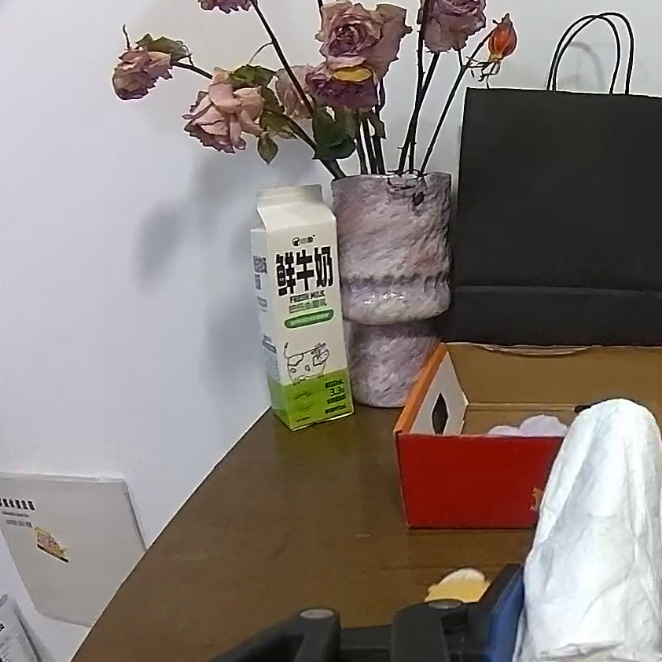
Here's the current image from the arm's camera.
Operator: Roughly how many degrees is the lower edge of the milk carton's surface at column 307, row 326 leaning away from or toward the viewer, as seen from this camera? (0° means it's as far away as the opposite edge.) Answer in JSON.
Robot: {"direction": "away", "degrees": 9}
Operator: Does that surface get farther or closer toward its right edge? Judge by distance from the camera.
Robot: farther
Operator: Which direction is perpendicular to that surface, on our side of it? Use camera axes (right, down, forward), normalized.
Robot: x=0.34, y=0.16, z=-0.93
